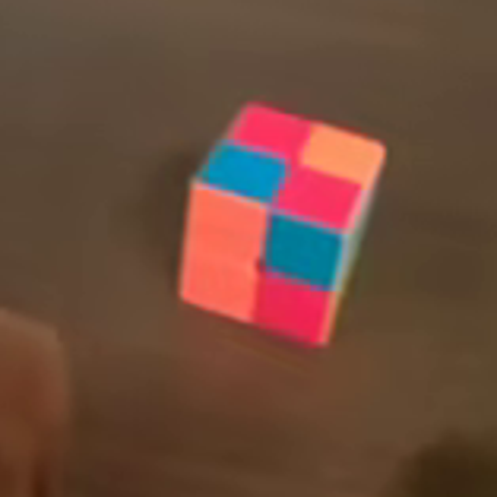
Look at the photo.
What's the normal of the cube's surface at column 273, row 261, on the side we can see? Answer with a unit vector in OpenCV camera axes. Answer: (-0.31, 0.65, -0.69)
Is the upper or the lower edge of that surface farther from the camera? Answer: the lower edge
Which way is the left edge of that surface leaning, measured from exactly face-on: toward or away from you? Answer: away from me
